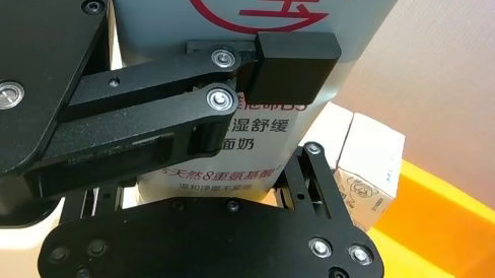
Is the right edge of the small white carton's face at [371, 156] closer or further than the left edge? further
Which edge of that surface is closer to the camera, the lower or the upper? the lower edge
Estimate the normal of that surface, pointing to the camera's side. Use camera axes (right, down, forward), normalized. x=0.25, y=-0.64, z=-0.73
